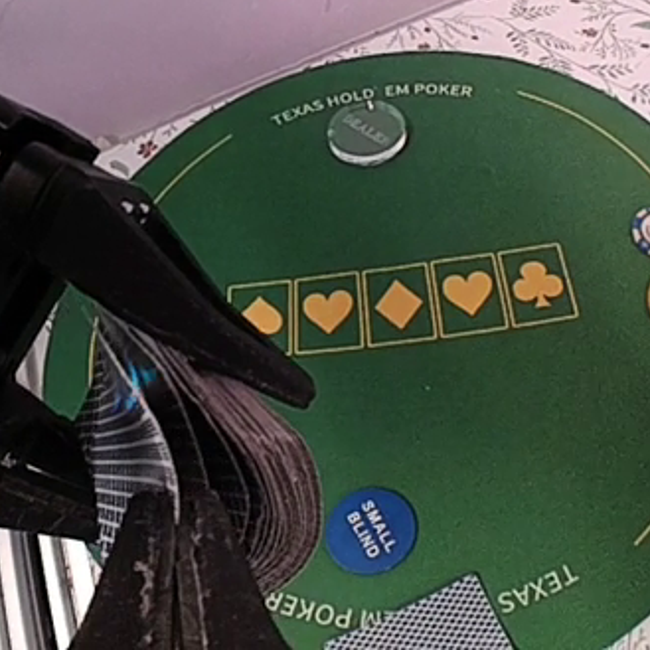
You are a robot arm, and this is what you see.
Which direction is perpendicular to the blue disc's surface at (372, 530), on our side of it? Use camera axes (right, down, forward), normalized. x=-0.12, y=-0.47, z=-0.87
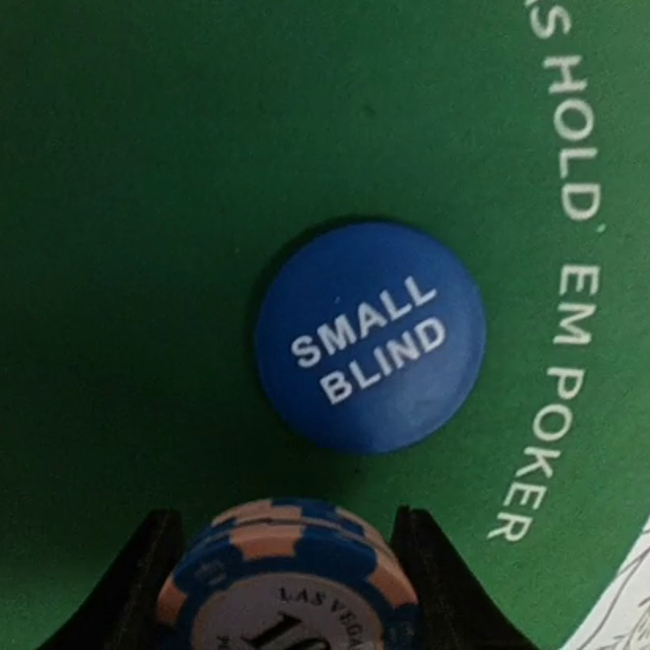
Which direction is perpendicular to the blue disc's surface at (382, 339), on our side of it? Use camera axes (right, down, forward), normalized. x=0.12, y=0.18, z=-0.98
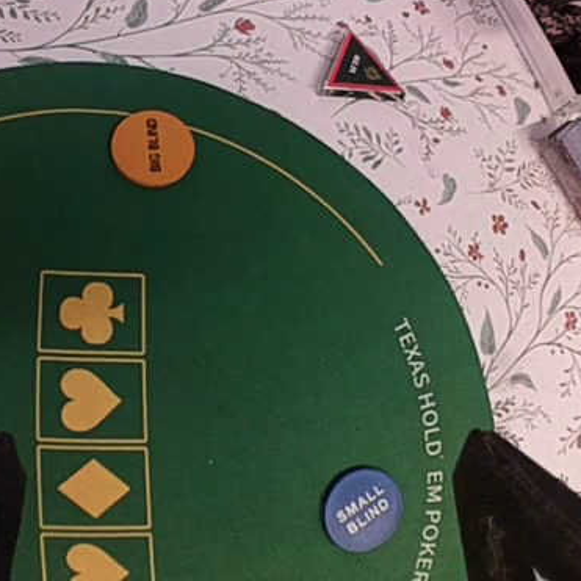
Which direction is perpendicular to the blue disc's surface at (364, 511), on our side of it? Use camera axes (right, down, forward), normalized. x=0.34, y=-0.22, z=-0.92
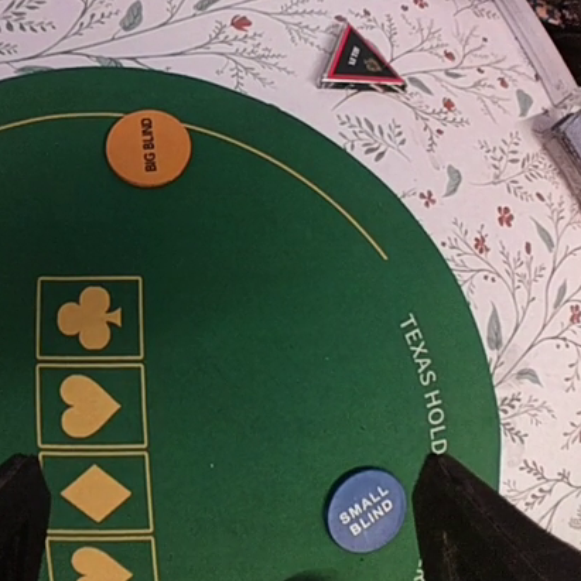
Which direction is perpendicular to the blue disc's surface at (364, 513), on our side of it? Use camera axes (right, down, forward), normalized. x=0.29, y=-0.20, z=-0.94
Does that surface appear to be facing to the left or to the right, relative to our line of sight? right
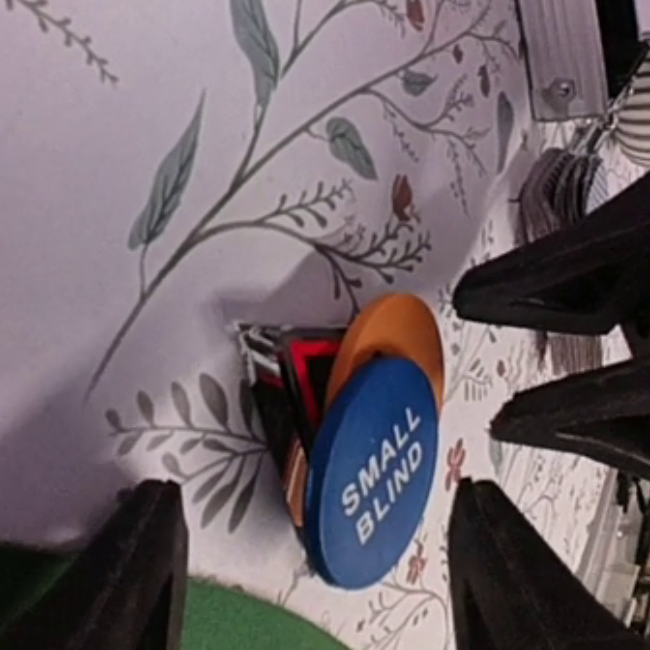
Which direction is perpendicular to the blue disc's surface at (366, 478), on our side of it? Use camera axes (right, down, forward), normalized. x=0.82, y=0.08, z=-0.57
